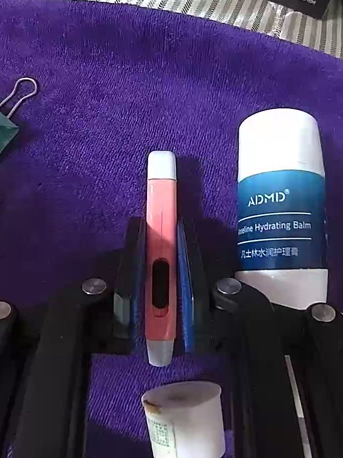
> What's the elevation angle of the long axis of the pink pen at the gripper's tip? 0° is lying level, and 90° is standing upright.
1 degree
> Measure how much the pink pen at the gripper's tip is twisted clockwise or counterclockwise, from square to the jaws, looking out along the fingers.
0 degrees
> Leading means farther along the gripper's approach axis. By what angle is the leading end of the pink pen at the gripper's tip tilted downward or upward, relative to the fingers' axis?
up by 53 degrees
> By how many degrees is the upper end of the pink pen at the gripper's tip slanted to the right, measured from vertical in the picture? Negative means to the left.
0
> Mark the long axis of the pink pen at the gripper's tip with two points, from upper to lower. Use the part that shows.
column 161, row 151 and column 161, row 366
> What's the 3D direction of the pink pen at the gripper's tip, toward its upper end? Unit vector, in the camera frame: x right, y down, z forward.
x=-0.01, y=-0.99, z=0.13
